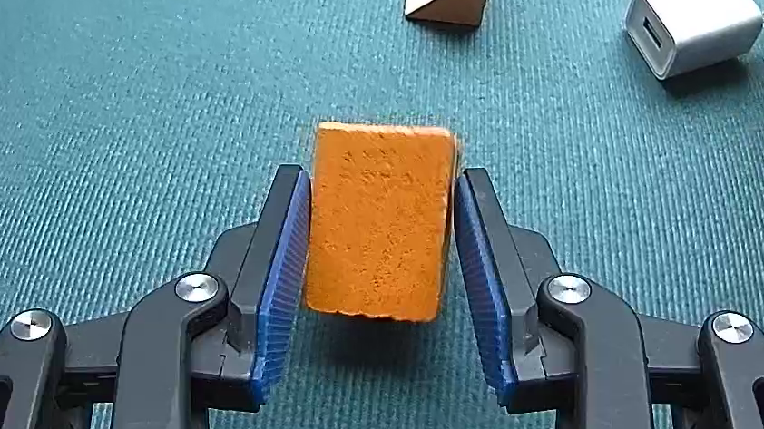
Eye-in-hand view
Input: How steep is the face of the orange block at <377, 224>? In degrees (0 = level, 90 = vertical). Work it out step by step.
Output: Normal (right, down, forward): [-0.13, 0.08, -0.99]
Up: [-0.02, -0.40, -0.92]
Result: 28°
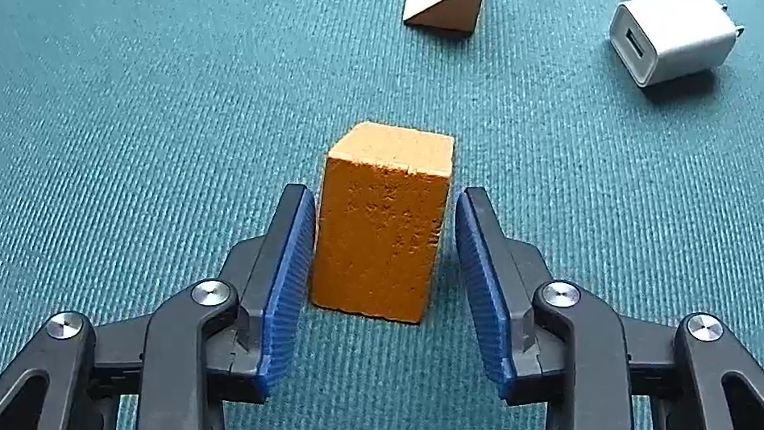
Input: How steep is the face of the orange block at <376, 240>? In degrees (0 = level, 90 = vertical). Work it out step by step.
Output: Normal (right, down, forward): [-0.14, 0.36, -0.92]
Up: [-0.01, -0.38, -0.93]
Result: 44°
